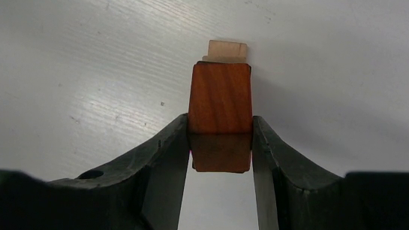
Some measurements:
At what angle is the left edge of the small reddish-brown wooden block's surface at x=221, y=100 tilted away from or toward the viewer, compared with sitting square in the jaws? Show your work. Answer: Normal (right, down, forward): x=-0.07, y=-0.48, z=-0.87
Line between the fingertips: x=0.99, y=0.01, z=-0.10
Result: 1° toward.
